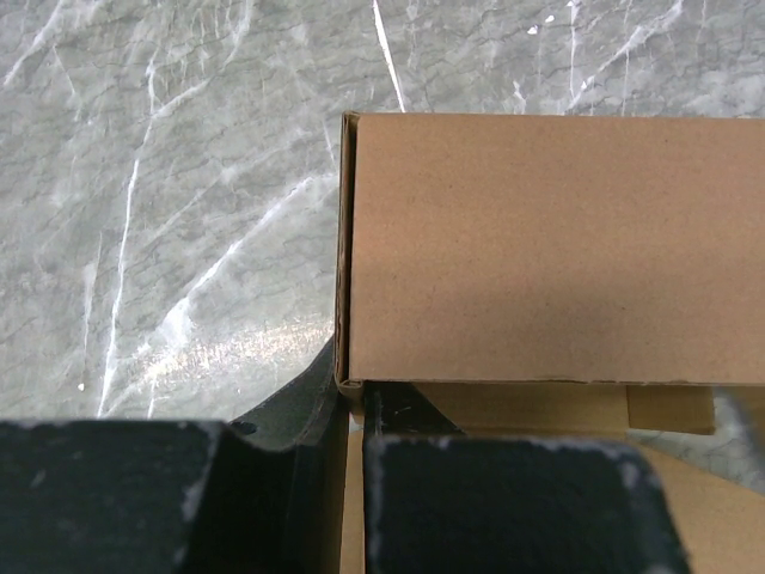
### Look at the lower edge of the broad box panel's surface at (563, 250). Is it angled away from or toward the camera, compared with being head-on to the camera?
toward the camera

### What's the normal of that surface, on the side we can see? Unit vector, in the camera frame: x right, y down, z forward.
x=-0.02, y=-0.32, z=-0.95

